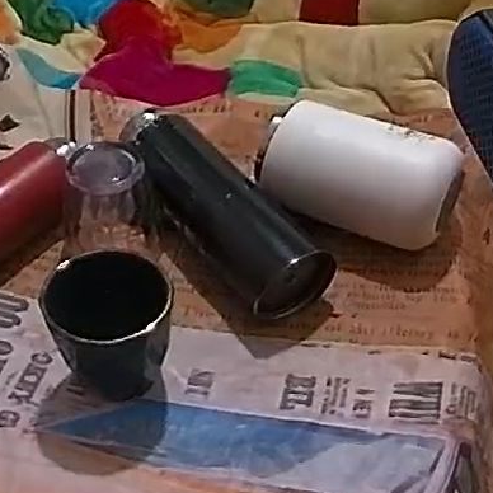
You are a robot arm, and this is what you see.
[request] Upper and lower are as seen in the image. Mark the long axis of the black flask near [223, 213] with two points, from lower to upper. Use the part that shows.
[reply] [308, 308] and [141, 114]
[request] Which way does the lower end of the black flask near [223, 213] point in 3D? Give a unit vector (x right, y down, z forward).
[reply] x=0.53, y=0.64, z=-0.55
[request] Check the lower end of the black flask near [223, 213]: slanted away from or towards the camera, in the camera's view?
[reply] towards
